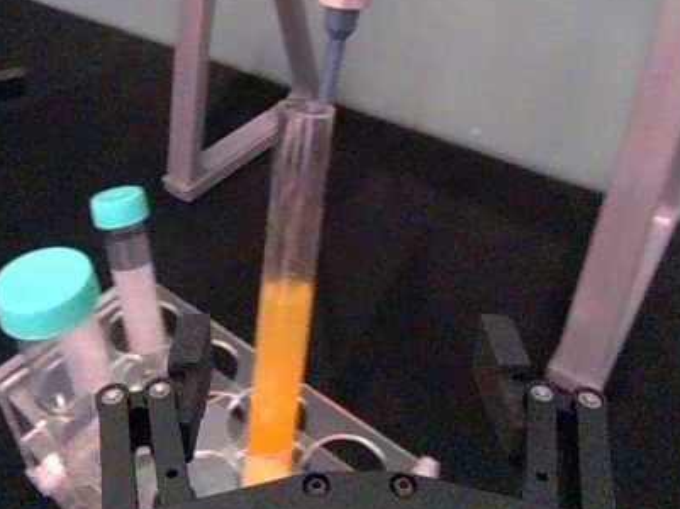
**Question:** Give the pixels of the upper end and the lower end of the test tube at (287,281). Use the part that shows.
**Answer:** (308,100) and (264,486)

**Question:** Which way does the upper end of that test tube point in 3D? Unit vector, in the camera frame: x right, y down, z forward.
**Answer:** (0.13, -0.90, -0.43)

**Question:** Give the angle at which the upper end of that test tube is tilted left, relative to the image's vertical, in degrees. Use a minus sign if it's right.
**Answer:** -6

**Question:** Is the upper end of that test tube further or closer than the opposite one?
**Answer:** closer

